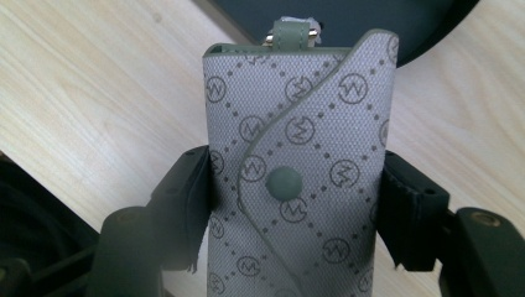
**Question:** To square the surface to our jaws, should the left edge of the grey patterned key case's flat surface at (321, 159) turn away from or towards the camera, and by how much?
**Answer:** Turn it 9 degrees towards the camera.

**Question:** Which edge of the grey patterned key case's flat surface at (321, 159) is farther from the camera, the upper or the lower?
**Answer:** Lower.

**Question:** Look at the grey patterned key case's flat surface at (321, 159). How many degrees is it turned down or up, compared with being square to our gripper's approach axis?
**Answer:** 8 degrees up.

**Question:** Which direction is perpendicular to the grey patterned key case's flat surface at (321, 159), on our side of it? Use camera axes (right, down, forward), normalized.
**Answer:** [-0.16, 0.18, -0.97]

